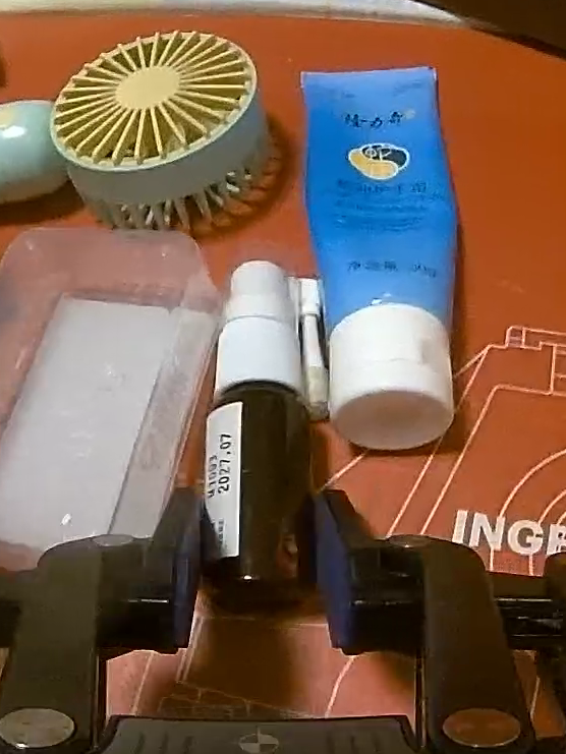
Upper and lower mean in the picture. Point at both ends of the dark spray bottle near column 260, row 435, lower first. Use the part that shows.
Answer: column 260, row 610 and column 259, row 260
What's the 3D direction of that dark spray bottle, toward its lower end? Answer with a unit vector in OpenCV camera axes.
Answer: (0.03, 0.64, -0.77)
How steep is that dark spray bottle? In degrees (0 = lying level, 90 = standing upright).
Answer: 22°
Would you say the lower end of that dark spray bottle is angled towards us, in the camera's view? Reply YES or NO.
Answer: YES
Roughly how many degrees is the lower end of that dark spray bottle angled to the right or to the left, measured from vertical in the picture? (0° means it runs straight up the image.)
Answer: 0°
